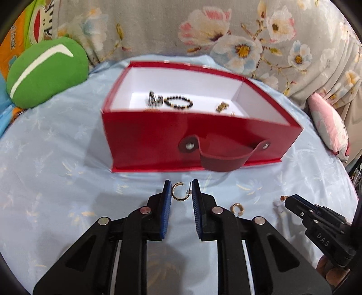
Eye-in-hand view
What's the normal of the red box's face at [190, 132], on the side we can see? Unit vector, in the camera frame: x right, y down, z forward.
(0.16, 0.71, -0.68)
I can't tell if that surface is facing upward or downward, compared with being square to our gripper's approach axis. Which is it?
Down.
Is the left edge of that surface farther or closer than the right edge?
Closer.
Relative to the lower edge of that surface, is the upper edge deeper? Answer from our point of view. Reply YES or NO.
NO
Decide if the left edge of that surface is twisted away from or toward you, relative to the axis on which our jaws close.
Toward.
